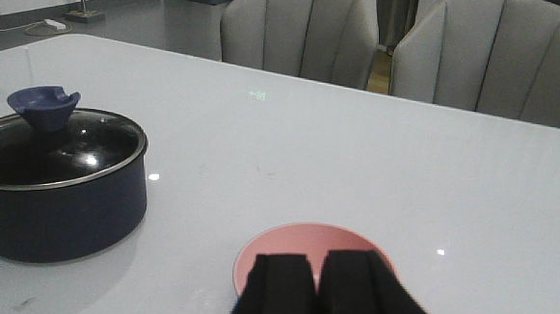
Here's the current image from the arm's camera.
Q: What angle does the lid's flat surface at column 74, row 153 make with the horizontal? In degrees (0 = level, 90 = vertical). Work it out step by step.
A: Normal (right, down, forward): [0.11, -0.81, -0.57]
Up: [0.06, -0.88, -0.47]
Result: 7 degrees
